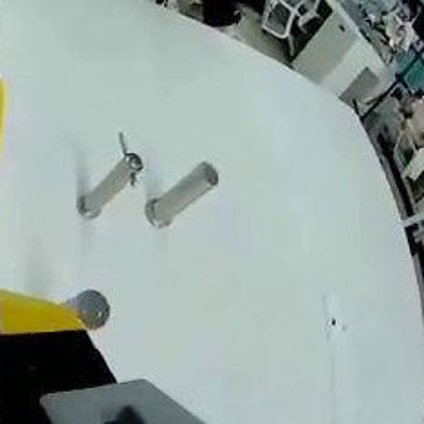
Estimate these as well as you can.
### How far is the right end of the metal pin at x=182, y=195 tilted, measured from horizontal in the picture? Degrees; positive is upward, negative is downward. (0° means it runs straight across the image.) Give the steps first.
Ends: right x=214, y=168; left x=149, y=220
Result: 38

